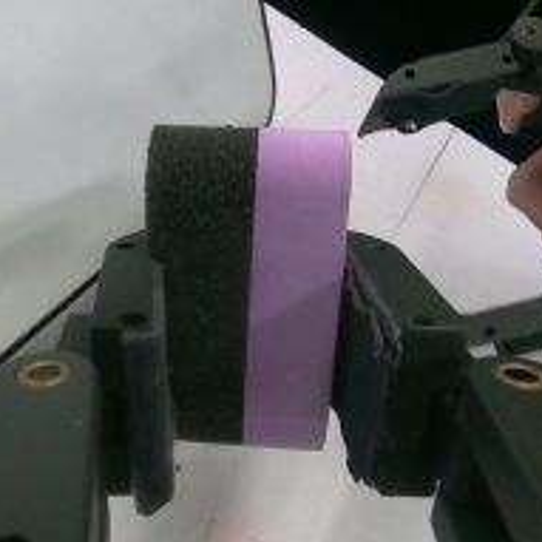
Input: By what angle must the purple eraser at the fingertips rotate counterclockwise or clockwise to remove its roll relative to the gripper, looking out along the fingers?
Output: Turn it CCW by 1°.
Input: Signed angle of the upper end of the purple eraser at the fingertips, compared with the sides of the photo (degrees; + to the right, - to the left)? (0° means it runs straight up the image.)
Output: 3
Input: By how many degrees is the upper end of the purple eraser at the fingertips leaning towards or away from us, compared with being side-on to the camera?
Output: Towards by 7°.
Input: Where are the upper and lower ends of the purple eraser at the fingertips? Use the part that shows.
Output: x=301, y=131 and x=286, y=447
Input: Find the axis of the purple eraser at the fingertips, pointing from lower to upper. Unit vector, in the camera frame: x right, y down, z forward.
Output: [0.03, -1.00, -0.08]
